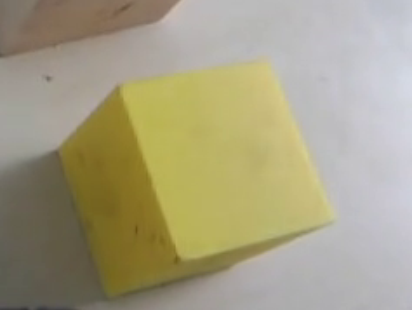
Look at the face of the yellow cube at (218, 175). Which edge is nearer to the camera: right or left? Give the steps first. Normal (right, down, forward): [0.48, -0.35, -0.81]
Result: left
